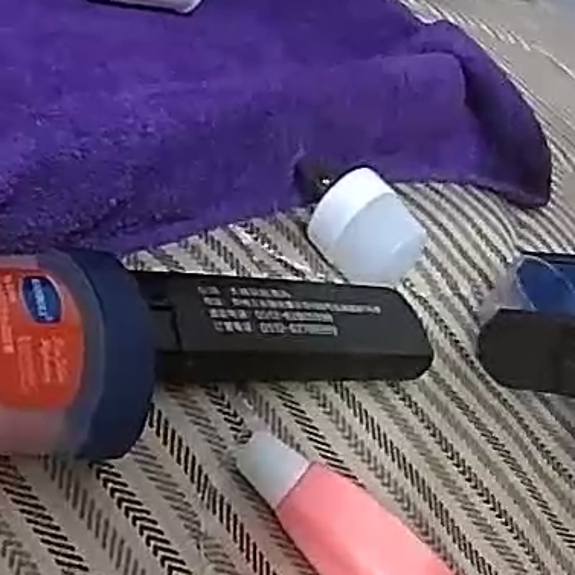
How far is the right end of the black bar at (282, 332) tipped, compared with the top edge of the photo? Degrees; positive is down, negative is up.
4
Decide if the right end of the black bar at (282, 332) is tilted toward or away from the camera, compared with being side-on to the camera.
Away from the camera.
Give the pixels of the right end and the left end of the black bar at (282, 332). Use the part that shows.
(435, 345) and (126, 322)
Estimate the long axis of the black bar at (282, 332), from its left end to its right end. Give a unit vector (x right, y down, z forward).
(0.81, 0.06, 0.58)
